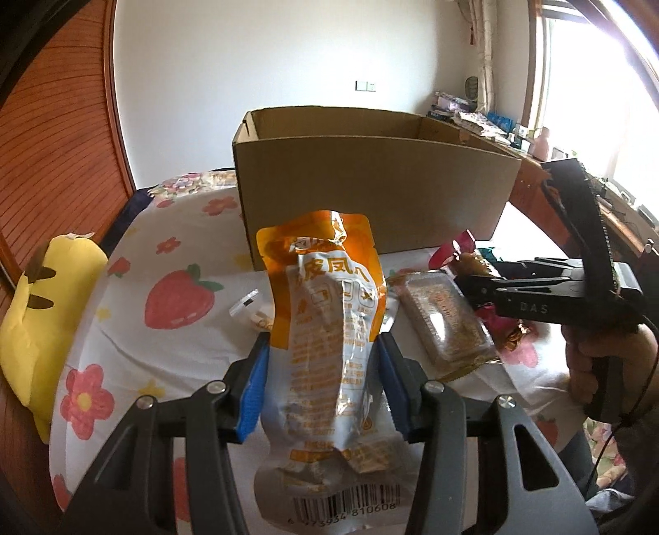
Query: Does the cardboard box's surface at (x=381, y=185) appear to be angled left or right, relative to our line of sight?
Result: Right.
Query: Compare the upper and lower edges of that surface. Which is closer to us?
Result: Upper.
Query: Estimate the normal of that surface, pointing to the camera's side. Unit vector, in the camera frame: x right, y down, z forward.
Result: x=0.25, y=0.68, z=-0.69
